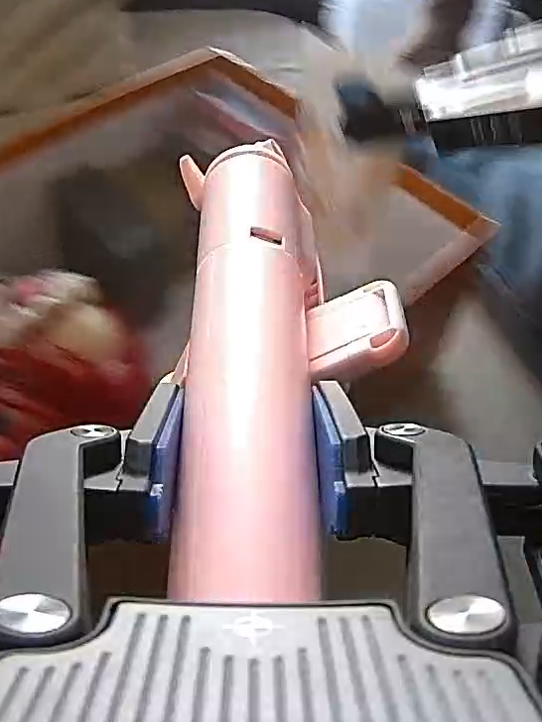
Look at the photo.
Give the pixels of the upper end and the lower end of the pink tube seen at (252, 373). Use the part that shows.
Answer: (259, 141) and (244, 603)
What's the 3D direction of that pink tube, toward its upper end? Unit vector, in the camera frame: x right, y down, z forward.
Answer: [0.01, -0.76, 0.65]
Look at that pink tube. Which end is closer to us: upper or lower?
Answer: The lower end.
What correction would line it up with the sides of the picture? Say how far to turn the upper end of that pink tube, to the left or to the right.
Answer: Turn it to the left by 2°.
